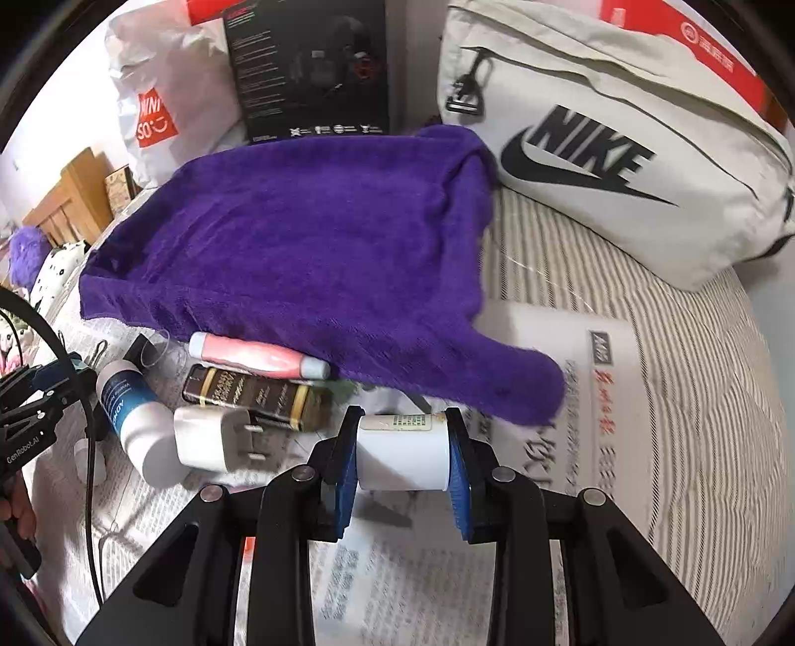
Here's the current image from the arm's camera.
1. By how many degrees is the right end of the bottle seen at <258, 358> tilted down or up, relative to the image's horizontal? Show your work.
Ends: right <329, 371>; left <189, 344>
Result: 11° down.
